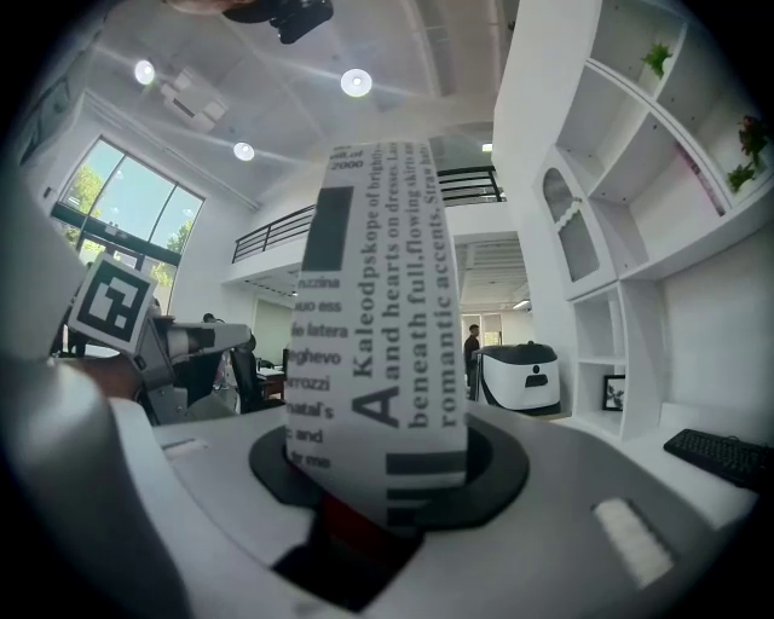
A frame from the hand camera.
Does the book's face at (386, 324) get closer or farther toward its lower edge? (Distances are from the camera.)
closer
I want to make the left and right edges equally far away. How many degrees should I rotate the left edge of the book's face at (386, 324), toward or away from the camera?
turn it 1° toward the camera
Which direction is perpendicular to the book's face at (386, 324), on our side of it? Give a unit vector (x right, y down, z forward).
[-0.02, -0.24, -0.97]
